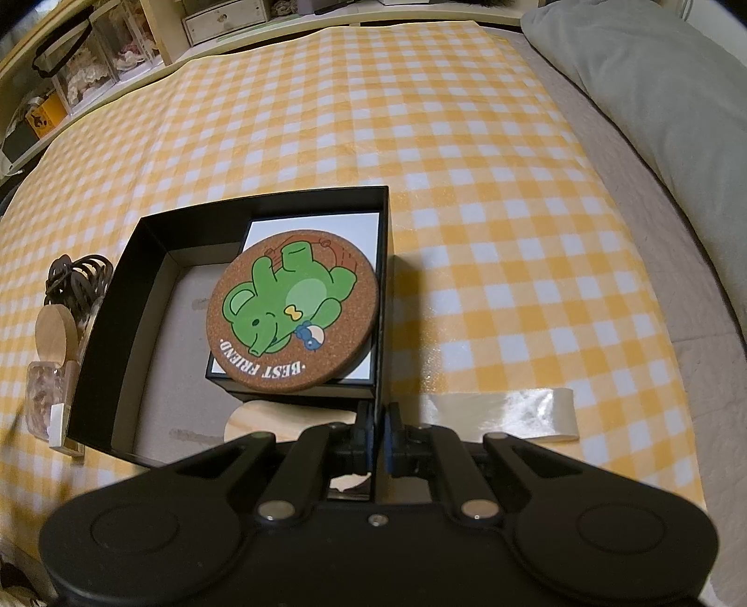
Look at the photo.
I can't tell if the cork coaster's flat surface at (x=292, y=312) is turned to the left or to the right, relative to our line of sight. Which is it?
left

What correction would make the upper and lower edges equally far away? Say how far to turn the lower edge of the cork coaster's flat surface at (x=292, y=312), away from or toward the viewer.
turn it 28° away from the viewer

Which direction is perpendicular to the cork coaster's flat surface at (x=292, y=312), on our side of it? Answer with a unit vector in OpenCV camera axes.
x=-0.13, y=-0.47, z=-0.87

